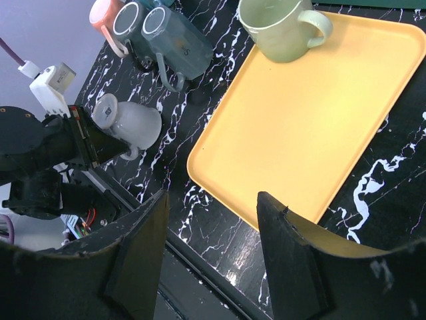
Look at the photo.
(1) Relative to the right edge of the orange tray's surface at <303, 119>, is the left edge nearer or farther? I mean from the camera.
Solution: farther
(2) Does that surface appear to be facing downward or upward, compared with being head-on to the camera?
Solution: up
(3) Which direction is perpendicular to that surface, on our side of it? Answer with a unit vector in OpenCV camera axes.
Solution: (-0.52, -0.24, -0.82)
